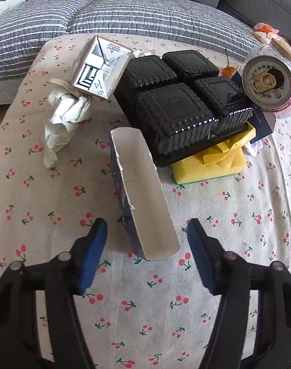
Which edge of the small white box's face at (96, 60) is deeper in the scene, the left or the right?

Right.

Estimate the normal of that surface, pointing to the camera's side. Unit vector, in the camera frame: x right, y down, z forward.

x=0.42, y=0.60, z=-0.68

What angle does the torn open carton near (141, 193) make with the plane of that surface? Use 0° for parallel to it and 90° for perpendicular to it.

59 degrees.

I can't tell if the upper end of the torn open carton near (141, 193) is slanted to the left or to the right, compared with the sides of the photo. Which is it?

Left.

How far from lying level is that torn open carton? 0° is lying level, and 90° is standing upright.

1 degree.

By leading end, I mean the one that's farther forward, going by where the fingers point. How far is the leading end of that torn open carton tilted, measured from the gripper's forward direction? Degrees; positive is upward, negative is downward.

56

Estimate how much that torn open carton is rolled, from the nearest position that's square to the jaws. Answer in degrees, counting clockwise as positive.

-19

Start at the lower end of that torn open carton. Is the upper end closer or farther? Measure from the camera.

Farther.

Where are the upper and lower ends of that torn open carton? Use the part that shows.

(123, 126) and (160, 261)

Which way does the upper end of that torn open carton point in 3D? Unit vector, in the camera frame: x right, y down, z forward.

x=-0.27, y=-0.92, z=0.28

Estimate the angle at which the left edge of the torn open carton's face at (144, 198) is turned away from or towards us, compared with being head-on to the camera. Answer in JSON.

{"direction": "towards", "degrees": 12}

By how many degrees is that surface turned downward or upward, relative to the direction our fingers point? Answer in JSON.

{"direction": "up", "degrees": 37}

